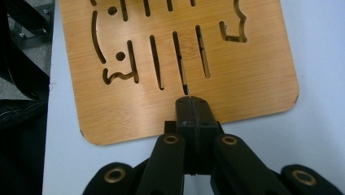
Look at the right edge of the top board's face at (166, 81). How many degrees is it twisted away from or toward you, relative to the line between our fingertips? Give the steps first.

Normal (right, down, forward): [-0.08, -0.16, -0.98]
Line between the fingertips: [1.00, 0.01, 0.01]
Result: 5° toward me

